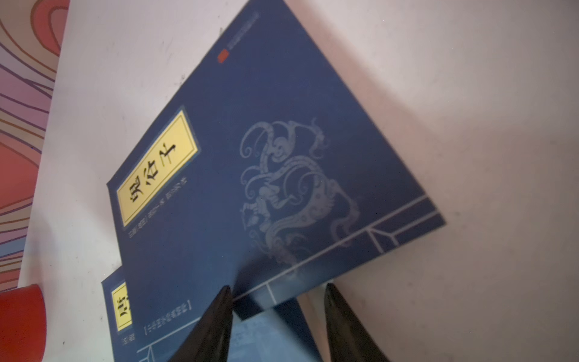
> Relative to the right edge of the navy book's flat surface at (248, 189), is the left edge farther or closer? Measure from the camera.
Farther
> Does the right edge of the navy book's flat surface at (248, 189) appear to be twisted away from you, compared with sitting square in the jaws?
No
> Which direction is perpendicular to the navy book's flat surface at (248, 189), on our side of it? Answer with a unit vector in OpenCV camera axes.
x=-0.42, y=-0.06, z=-0.90
